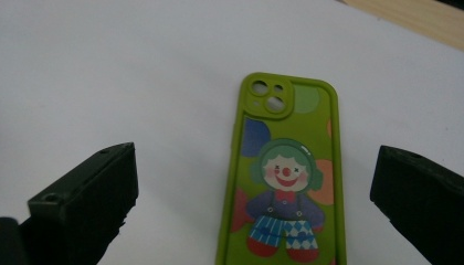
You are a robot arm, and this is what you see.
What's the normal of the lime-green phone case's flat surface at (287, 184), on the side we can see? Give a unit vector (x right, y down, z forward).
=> [0.03, -0.38, -0.92]
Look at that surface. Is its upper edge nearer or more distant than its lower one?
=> More distant
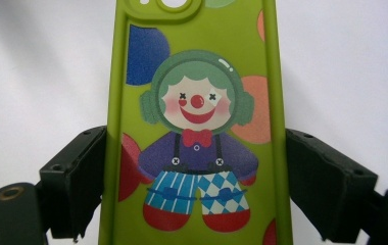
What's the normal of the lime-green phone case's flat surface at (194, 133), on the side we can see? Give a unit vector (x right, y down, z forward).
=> [0.10, -0.18, -0.98]
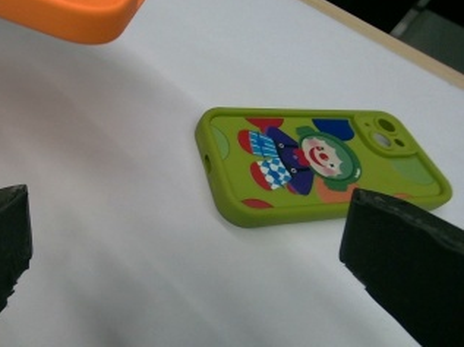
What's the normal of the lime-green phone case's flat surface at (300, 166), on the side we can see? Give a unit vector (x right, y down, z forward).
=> [0.37, -0.56, -0.74]
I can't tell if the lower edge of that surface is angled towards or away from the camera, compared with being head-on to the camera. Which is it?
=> Towards the camera
